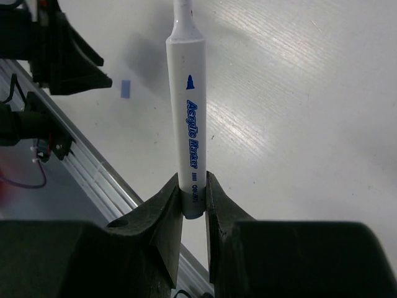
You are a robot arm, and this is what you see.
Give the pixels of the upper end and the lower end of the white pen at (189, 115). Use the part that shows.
(183, 0) and (194, 218)
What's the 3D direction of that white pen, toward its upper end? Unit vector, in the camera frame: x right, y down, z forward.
x=-0.02, y=-0.81, z=-0.59
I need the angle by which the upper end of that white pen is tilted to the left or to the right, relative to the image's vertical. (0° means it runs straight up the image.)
to the left by 3 deg
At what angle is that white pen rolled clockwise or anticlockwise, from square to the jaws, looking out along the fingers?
0 deg
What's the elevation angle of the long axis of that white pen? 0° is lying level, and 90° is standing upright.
24 deg
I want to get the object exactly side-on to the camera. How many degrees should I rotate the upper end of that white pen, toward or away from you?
turn it away from me by 34 deg
